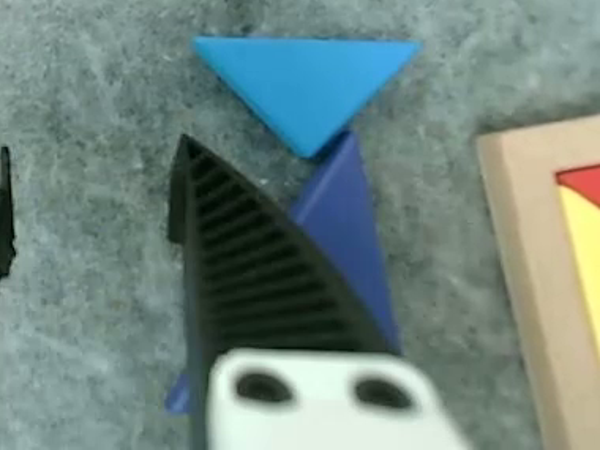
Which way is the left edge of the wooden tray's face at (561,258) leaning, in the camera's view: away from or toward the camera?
Toward
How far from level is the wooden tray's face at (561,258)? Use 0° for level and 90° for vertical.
1°
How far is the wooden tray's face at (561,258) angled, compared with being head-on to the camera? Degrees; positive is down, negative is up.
4
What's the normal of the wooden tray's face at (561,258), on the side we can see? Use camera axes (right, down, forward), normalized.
x=0.27, y=0.04, z=-0.96
